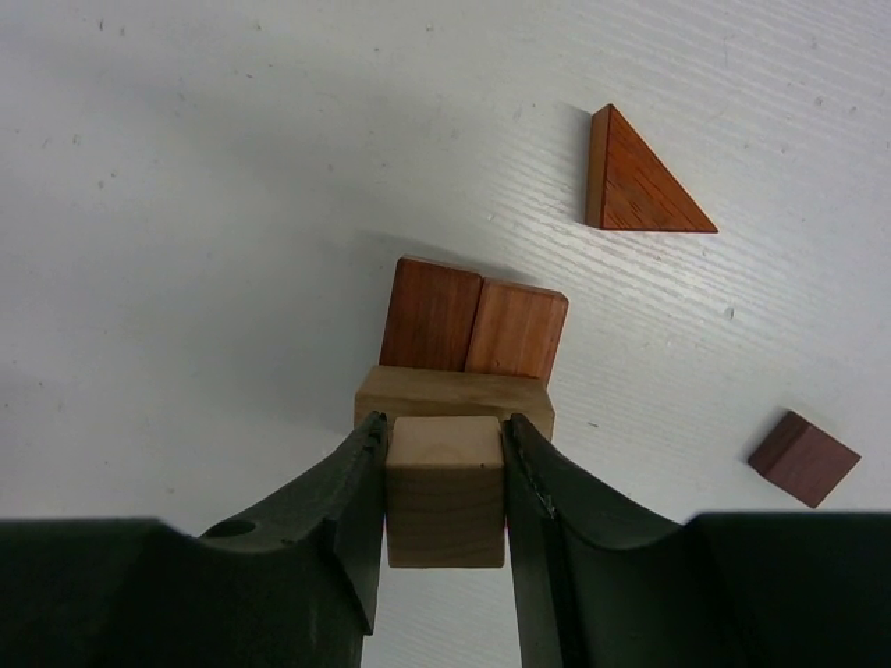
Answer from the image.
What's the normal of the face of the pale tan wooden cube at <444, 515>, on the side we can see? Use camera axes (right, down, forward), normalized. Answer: x=-0.07, y=0.27, z=-0.96
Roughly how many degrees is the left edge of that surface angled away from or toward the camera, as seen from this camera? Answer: 5° away from the camera.
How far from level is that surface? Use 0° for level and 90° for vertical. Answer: 2°.
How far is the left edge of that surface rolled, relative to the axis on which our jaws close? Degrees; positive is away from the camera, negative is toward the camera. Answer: 4
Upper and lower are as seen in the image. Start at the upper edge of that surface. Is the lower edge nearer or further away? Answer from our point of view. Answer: Further away.
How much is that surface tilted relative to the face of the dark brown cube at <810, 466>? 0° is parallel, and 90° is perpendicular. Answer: 3°.
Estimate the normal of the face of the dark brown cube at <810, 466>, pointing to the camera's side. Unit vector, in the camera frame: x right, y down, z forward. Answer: x=-0.09, y=0.23, z=-0.97
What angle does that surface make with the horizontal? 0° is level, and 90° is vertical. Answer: 3°.
